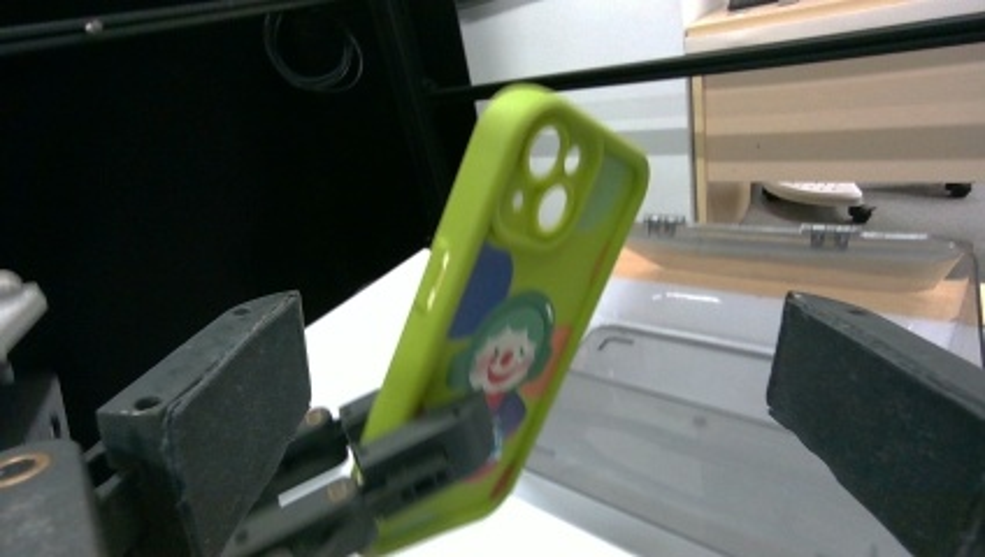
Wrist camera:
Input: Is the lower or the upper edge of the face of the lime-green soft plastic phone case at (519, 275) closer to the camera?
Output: the upper edge
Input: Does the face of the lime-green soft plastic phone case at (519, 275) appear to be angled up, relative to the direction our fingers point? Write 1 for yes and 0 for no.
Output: 0
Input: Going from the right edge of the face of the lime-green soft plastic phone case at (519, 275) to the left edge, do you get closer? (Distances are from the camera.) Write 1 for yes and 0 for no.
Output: 1
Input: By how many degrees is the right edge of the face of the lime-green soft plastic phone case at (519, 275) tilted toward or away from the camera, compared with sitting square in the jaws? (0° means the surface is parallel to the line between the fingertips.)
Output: away from the camera by 40 degrees
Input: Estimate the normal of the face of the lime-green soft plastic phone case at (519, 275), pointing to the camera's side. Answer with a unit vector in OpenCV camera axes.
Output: x=0.65, y=0.42, z=-0.64
